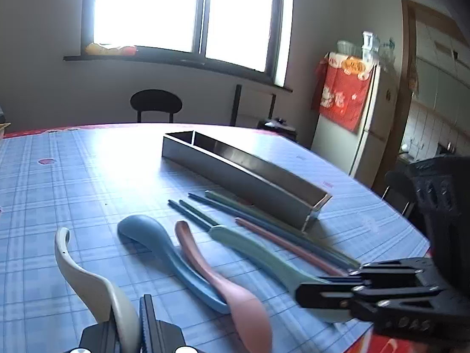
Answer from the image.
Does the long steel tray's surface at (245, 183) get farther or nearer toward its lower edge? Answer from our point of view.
Farther
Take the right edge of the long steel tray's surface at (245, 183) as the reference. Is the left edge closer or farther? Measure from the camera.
Farther
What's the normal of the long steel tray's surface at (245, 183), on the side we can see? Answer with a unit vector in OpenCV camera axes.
(-0.57, 0.29, -0.77)
